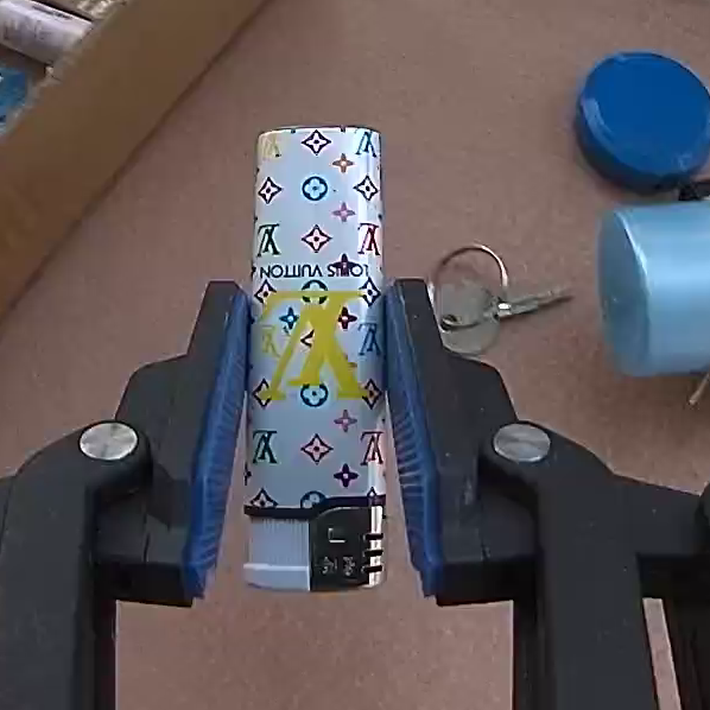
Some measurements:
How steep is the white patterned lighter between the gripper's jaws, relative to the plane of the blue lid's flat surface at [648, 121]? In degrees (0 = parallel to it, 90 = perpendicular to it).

5 degrees

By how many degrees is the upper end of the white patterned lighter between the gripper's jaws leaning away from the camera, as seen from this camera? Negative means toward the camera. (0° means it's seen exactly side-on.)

10

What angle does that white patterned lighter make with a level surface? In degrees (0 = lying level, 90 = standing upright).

6 degrees

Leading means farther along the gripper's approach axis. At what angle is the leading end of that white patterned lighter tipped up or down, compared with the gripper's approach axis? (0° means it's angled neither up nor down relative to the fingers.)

47 degrees up

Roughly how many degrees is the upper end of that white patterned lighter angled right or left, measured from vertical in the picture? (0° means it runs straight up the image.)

1 degree left

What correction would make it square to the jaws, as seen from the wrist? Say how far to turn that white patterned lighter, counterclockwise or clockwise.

turn it 2 degrees clockwise

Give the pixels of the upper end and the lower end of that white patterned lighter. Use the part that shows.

[310, 127] and [321, 589]

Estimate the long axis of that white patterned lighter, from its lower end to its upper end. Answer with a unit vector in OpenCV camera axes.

(-0.04, -0.99, 0.16)

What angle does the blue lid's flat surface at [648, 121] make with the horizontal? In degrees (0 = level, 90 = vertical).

1 degree

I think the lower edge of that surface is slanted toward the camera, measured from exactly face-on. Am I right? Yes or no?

yes

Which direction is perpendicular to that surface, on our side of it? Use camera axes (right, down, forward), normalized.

(-0.04, -0.25, -0.97)

